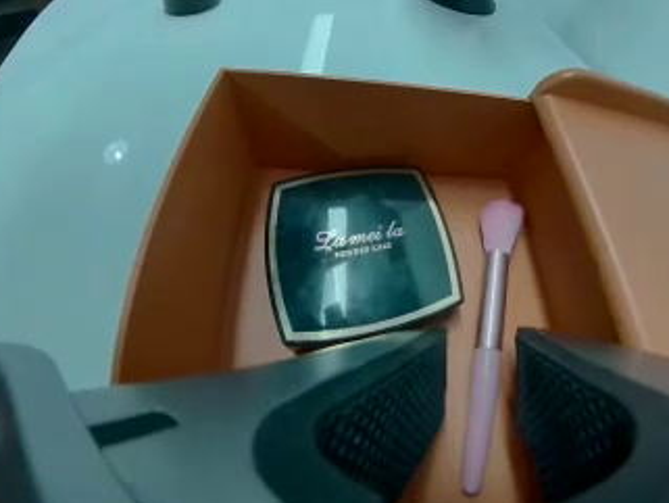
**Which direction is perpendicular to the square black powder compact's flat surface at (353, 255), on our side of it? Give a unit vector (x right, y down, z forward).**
x=-0.10, y=-0.36, z=-0.93

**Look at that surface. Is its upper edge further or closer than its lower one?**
further

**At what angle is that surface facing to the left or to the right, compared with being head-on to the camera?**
3 deg left

